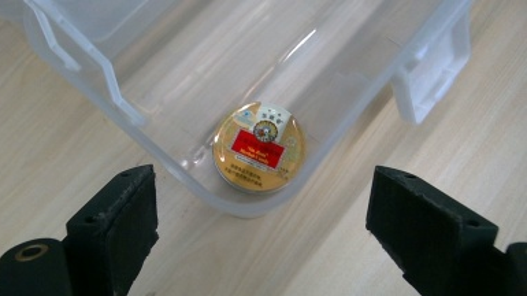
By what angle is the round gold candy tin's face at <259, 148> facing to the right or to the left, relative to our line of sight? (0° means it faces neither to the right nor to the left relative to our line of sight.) To the right by 3 degrees.
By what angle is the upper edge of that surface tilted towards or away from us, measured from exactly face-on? Away from us by 17 degrees.
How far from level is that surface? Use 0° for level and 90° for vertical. 2 degrees.
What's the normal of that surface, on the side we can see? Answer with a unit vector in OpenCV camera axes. x=0.06, y=-0.29, z=-0.95
